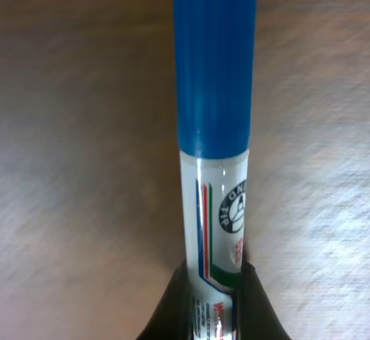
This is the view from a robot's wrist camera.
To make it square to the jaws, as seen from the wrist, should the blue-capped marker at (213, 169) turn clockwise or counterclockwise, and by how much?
0°

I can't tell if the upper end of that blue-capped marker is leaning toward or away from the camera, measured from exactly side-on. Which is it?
toward

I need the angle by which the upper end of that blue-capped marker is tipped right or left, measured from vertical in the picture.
0°

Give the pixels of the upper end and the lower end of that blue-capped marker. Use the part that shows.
(212, 0) and (214, 339)

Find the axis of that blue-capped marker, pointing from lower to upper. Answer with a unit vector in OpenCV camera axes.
(-0.04, -0.92, -0.38)

